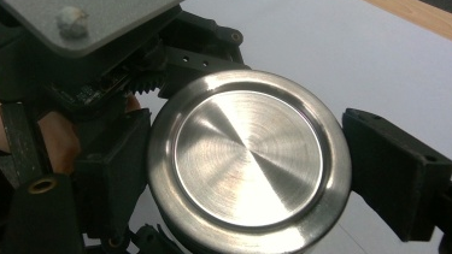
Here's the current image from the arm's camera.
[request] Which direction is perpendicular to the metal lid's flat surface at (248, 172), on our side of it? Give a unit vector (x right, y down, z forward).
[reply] x=0.11, y=-0.36, z=-0.93
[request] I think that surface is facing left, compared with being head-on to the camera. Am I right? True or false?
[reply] false
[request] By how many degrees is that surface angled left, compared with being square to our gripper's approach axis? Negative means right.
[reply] -7
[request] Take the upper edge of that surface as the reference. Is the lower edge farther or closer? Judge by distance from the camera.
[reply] closer
